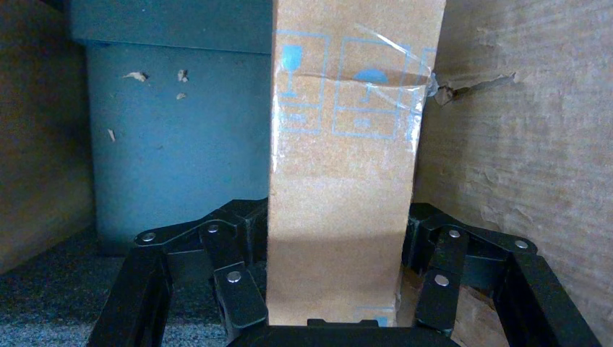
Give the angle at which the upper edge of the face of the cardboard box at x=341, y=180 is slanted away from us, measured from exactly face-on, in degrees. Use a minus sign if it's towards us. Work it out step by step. Normal (right, down, forward): (0.05, 0.17, -0.98)
Result: -11
